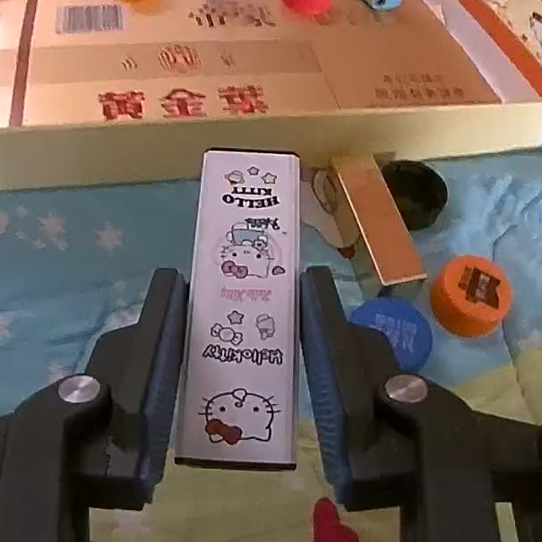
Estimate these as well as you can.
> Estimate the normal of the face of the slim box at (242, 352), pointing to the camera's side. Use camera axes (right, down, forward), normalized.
x=0.08, y=-0.32, z=-0.95
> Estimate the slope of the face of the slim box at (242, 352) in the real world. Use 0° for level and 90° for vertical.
15°
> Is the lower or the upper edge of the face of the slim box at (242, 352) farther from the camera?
Upper
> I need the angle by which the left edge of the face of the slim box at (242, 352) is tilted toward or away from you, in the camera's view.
Toward by 2°
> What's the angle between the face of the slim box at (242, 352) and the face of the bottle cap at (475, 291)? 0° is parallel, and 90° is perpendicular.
16°
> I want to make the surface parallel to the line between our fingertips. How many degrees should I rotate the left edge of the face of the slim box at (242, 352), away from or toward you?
Turn it away from me by 1°
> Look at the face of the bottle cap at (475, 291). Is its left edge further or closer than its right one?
Closer
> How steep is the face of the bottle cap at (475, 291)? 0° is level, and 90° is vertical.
2°
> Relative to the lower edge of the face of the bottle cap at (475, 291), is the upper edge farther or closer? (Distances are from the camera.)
Farther
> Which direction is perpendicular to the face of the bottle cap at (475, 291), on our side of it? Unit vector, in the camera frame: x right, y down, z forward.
x=0.16, y=-0.55, z=-0.82
